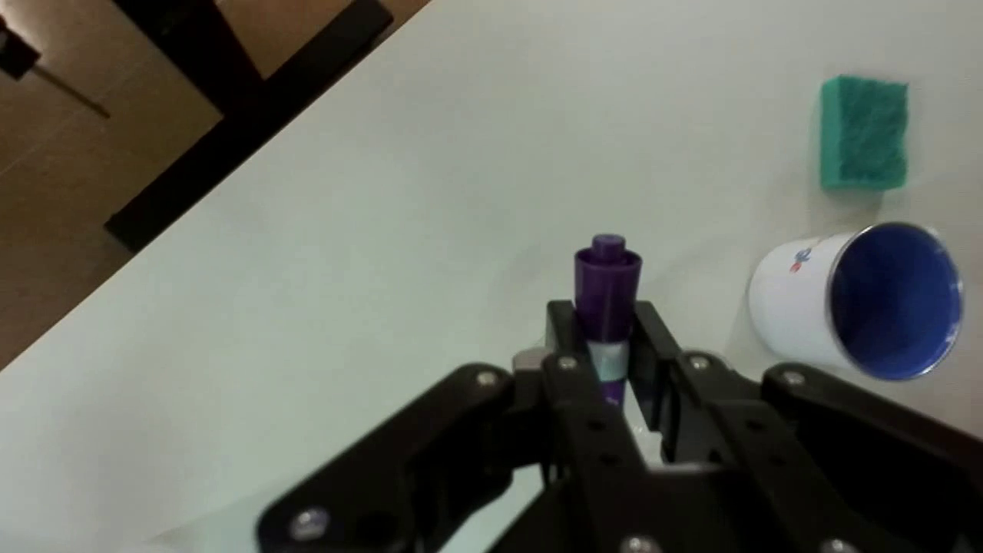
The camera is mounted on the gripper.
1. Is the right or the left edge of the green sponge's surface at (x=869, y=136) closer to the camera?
The left edge
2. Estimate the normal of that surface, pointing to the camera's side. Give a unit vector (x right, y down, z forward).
x=0.17, y=-0.03, z=-0.99
